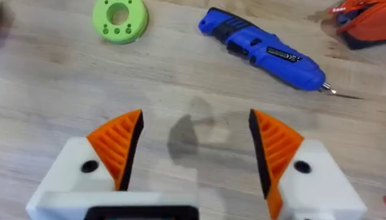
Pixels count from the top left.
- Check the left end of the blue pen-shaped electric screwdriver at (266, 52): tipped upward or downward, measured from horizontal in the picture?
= up
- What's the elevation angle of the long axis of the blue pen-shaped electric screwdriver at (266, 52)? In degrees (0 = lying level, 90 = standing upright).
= 6°
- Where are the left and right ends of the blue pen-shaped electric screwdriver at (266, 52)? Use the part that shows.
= (203, 15) and (335, 92)
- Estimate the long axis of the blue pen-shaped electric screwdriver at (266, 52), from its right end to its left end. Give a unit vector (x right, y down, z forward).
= (-0.80, -0.56, 0.19)
